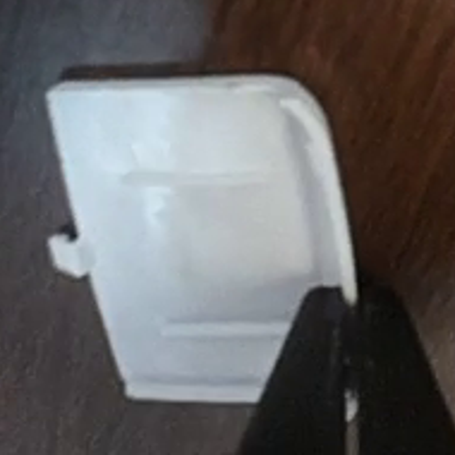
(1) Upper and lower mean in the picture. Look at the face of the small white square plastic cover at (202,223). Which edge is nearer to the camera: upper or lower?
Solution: upper
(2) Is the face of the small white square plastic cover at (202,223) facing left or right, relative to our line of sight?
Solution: left
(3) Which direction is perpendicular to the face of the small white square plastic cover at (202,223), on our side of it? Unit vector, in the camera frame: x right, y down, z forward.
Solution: [-0.23, 0.53, -0.82]
